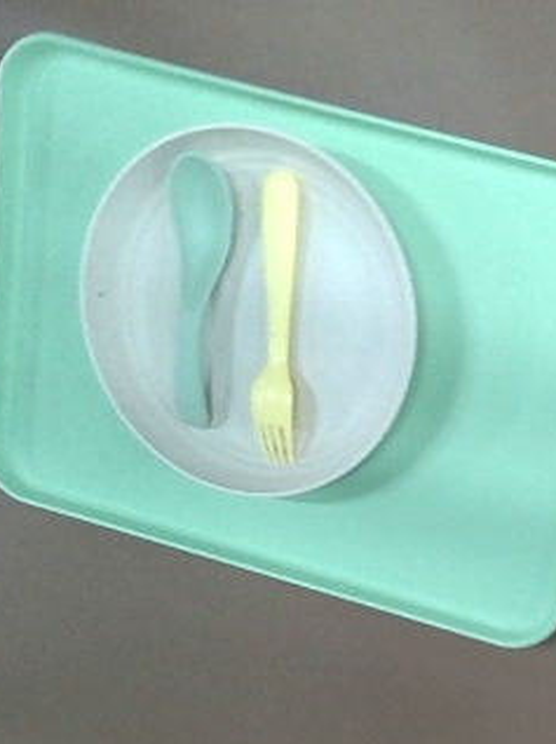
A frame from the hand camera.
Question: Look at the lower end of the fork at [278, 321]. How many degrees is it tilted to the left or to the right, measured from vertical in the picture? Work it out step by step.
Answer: Ends: lower [272, 462]; upper [285, 171]
Result: 3° to the left

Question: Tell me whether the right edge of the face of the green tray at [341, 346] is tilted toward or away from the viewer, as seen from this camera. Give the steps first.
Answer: Normal (right, down, forward): (-0.54, 0.05, -0.84)
Result: toward the viewer

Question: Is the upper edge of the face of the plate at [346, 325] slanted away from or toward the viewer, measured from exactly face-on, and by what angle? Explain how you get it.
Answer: Normal (right, down, forward): (-0.48, 0.06, -0.88)
Result: 1° toward the viewer

